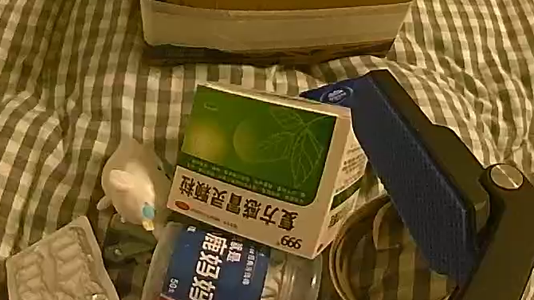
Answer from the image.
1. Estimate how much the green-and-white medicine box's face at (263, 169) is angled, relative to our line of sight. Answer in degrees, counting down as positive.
9
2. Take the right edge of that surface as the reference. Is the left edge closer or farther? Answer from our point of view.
Farther.
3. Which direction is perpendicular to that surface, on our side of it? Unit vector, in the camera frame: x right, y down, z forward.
x=-0.37, y=0.11, z=-0.92
